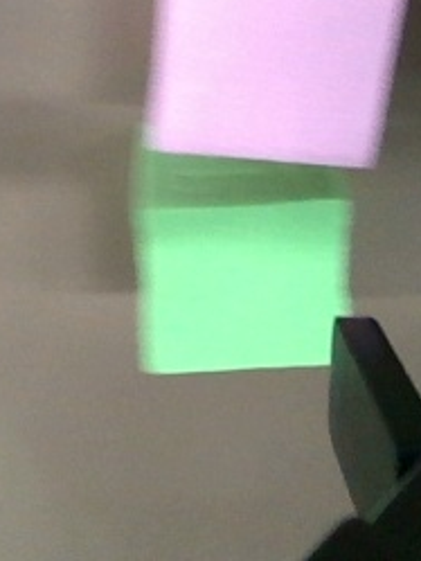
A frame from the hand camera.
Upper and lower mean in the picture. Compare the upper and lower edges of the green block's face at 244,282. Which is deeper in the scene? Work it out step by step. Normal (right, down, forward): (0.02, 0.58, -0.81)
Result: Lower.
